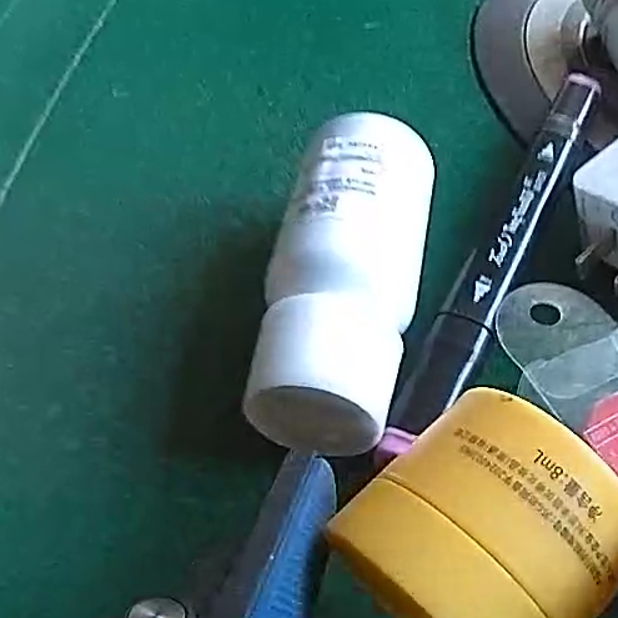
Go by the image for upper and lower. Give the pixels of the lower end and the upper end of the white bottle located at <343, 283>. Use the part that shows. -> <316, 453> and <375, 114>
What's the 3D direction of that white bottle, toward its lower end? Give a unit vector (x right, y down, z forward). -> x=-0.16, y=0.84, z=-0.51
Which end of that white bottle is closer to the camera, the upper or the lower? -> The lower end
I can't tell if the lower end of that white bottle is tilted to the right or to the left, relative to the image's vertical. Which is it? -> Left
